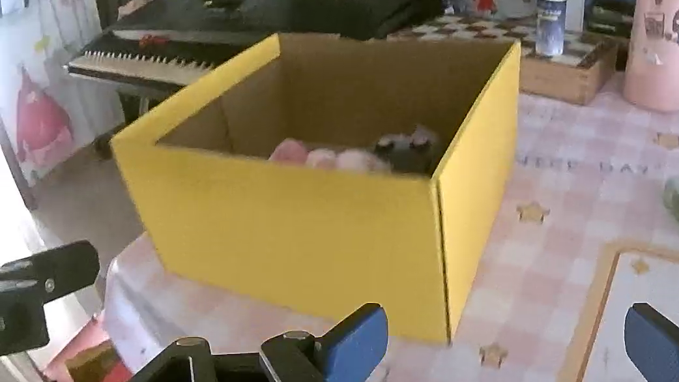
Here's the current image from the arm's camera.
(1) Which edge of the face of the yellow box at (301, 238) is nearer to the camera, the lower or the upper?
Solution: the upper edge
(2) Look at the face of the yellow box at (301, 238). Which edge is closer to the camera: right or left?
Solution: the right edge
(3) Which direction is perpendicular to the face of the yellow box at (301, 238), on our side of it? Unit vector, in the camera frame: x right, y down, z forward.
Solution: x=-0.44, y=0.57, z=-0.70
